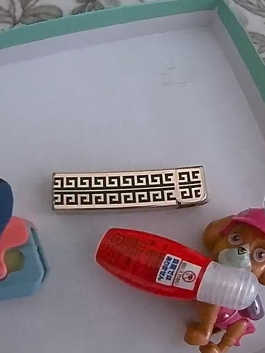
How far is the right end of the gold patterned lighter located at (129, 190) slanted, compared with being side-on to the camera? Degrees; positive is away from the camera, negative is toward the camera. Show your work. Ends: right (207, 184); left (51, 192)
Axis, left to right (right, down, forward): [1.00, -0.05, 0.07]
Result: 3
